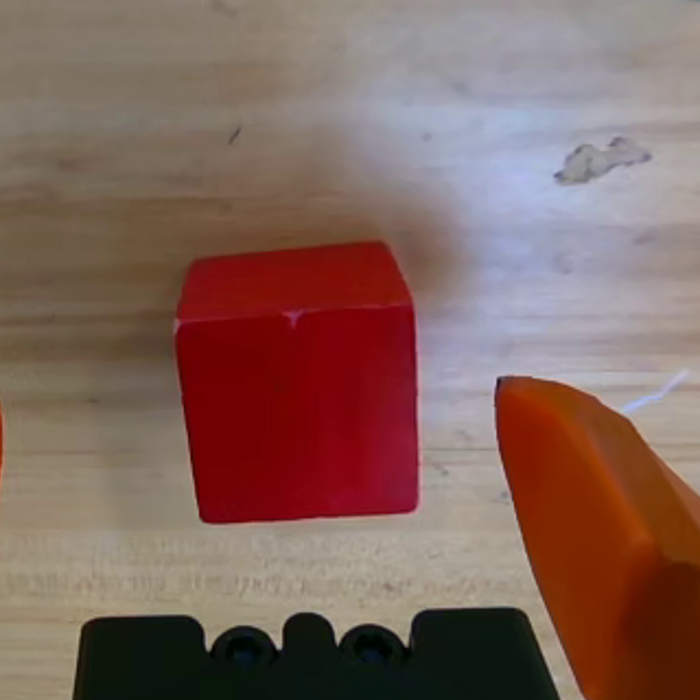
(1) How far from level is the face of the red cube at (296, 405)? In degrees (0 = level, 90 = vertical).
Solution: 1 degree
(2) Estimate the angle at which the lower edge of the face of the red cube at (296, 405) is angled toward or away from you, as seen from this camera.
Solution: away by 24 degrees
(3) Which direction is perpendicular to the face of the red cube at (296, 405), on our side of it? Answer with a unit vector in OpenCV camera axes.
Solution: (0.09, 0.34, -0.93)
